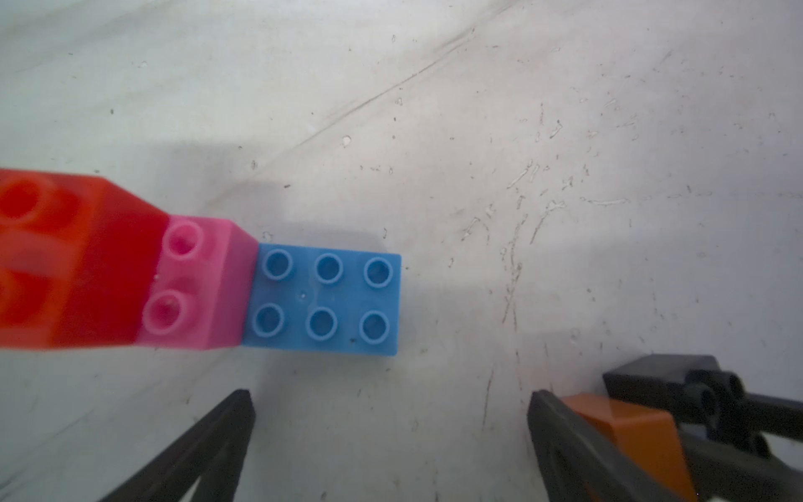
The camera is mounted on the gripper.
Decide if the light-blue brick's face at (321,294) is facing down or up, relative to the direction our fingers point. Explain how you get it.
Normal (right, down, forward): (0.12, -0.23, -0.96)
Fingers: (-0.02, -0.46, 0.89)
Result: up
